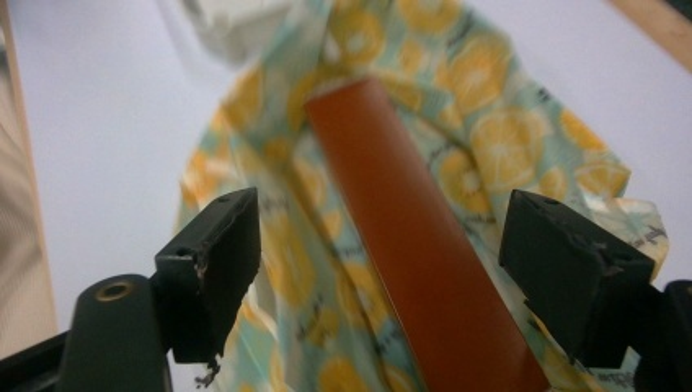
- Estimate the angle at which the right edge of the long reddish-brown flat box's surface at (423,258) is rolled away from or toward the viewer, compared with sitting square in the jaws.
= toward by 6°
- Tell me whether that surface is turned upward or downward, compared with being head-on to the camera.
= up
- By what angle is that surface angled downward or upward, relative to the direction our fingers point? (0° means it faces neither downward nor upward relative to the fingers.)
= up by 40°
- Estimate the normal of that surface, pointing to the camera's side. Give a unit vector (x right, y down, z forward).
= (-0.09, -0.38, -0.92)
